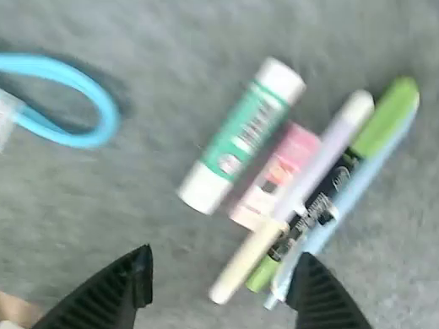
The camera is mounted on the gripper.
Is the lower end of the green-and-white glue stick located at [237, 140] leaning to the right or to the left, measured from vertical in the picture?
To the left

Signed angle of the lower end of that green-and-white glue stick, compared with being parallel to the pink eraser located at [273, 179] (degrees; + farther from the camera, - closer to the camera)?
2

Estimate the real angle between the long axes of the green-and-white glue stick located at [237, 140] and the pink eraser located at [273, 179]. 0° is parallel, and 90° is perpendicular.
2°

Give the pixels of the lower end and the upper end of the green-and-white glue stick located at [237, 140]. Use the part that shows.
[191, 207] and [289, 67]

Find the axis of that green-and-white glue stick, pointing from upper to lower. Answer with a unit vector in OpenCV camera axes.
(-0.57, 0.82, 0.10)

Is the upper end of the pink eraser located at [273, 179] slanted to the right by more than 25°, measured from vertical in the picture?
Yep

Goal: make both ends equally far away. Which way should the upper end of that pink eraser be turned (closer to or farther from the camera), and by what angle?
Turn it farther from the camera by 1°

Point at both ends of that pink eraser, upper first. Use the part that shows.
[309, 130] and [238, 224]

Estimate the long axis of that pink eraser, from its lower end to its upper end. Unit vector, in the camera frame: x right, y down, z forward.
(0.58, -0.81, -0.07)

